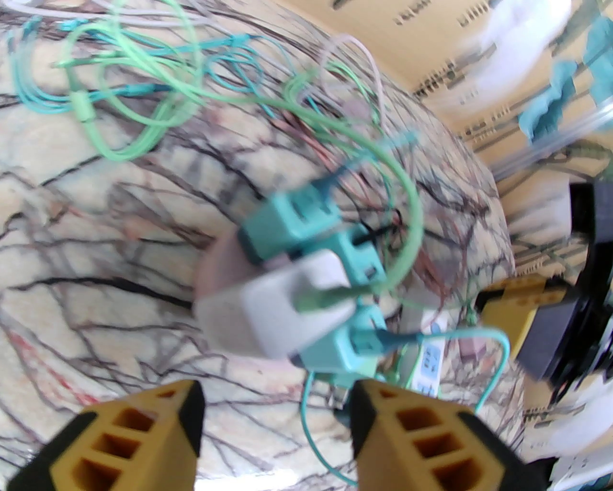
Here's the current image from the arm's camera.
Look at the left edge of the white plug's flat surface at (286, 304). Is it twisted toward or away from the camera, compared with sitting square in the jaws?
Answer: Toward
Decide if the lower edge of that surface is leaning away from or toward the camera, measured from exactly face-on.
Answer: Toward
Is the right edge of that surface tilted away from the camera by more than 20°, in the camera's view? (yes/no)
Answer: Yes
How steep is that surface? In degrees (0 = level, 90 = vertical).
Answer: 2°
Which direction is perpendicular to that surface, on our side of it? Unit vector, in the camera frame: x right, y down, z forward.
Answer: (0.58, -0.27, -0.76)
